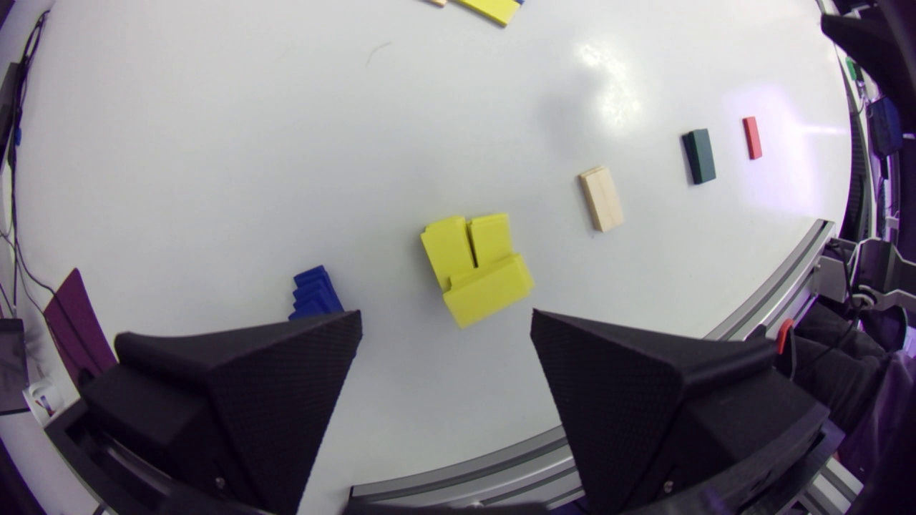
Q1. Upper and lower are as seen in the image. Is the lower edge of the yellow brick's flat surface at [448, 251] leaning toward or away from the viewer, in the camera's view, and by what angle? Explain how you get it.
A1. Normal (right, down, forward): [0.10, 0.20, -0.98]
Result: away by 10°

